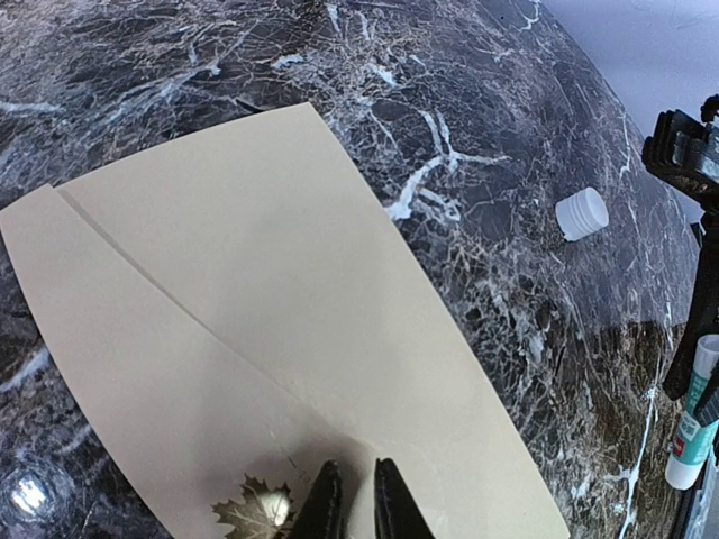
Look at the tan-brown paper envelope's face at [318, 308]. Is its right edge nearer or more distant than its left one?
more distant
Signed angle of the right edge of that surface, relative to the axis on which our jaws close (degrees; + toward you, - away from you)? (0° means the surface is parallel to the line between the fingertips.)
-28
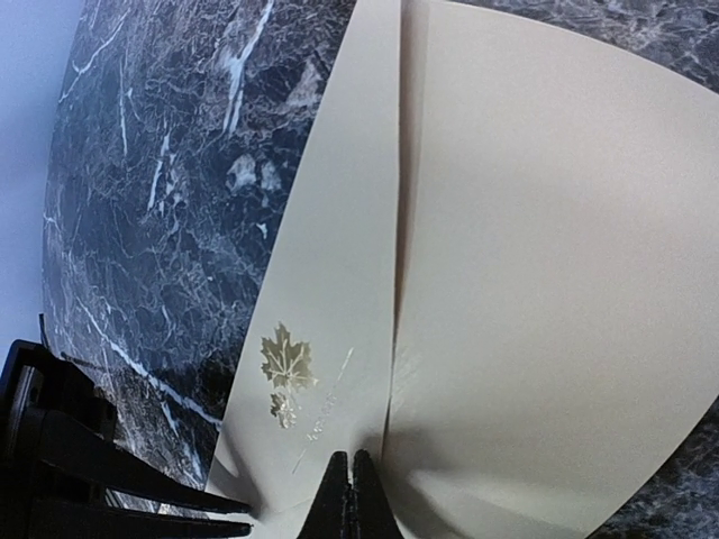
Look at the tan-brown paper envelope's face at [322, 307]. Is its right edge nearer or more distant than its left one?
nearer
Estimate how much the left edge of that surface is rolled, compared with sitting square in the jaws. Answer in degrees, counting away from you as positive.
37
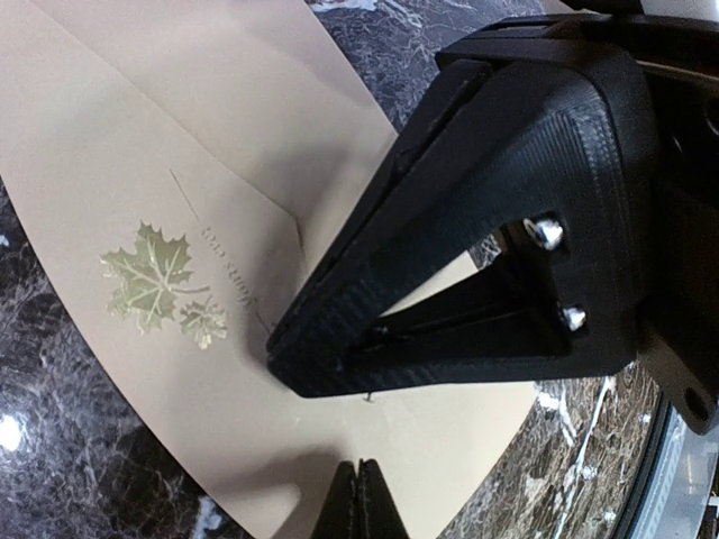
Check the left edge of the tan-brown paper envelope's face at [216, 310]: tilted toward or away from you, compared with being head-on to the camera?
toward
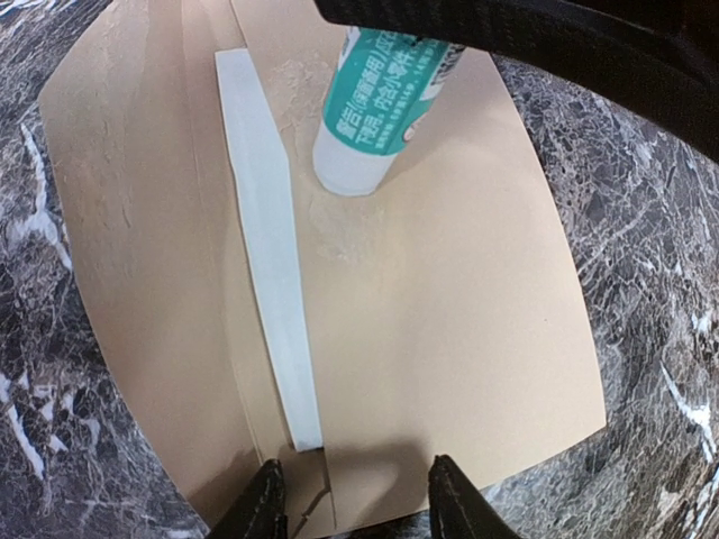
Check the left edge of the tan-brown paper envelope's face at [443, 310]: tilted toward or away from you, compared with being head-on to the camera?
toward
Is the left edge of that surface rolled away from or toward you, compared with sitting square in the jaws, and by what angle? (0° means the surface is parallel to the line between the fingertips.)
8° toward
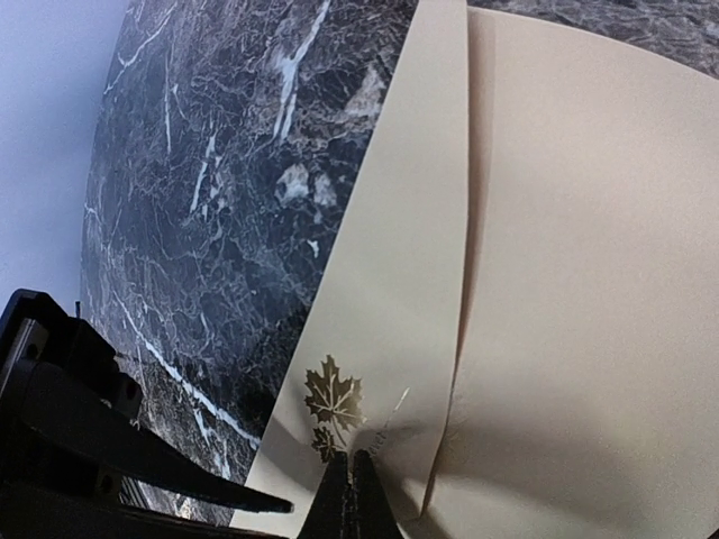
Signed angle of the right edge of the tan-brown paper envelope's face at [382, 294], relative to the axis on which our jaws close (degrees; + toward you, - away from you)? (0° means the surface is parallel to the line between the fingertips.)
44
